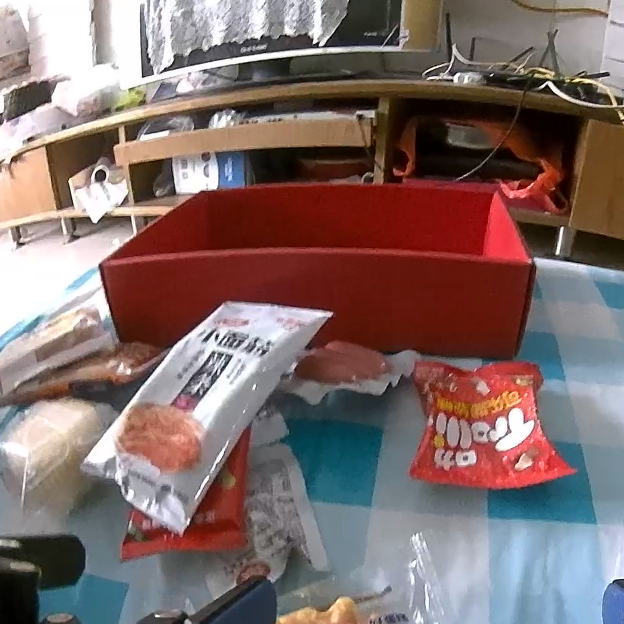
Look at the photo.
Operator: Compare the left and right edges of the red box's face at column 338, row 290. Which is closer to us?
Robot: the right edge
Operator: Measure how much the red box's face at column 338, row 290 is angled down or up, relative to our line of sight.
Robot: down by 26°
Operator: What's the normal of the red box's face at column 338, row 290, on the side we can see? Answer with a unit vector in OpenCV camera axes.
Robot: [-0.20, 0.47, -0.86]
